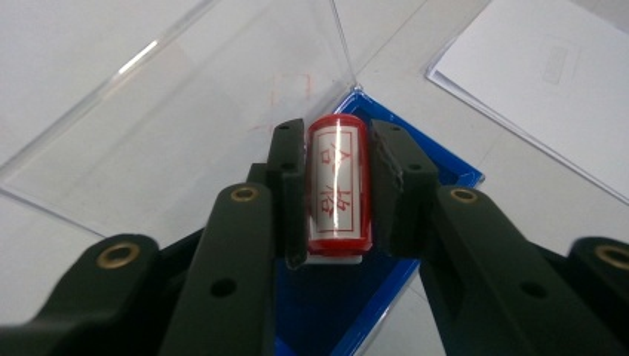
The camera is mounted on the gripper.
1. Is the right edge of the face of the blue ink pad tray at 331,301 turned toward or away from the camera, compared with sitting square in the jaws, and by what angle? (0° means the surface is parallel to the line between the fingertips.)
Toward by 2°
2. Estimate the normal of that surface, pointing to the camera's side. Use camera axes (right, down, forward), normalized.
(-0.04, -0.32, -0.95)
